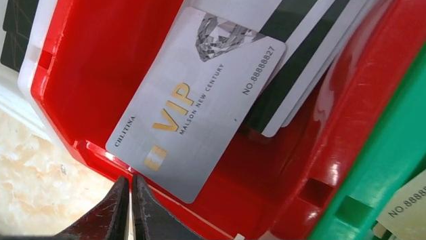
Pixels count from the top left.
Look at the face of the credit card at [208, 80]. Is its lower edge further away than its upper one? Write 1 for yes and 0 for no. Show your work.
Normal (right, down, forward): (-0.04, -0.22, -0.97)
Result: 0
